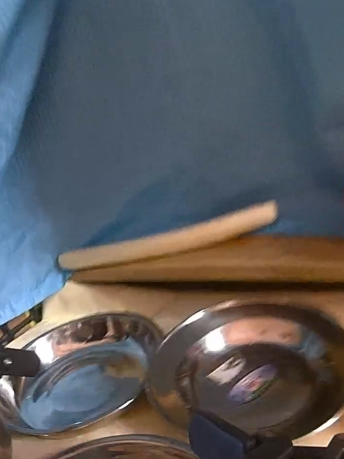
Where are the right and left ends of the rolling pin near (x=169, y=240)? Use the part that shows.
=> (x=279, y=216) and (x=60, y=269)
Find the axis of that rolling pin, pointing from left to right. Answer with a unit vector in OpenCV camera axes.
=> x=0.93, y=-0.25, z=-0.28
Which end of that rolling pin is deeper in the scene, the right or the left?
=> The left end
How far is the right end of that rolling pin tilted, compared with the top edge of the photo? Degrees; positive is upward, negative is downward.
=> 14
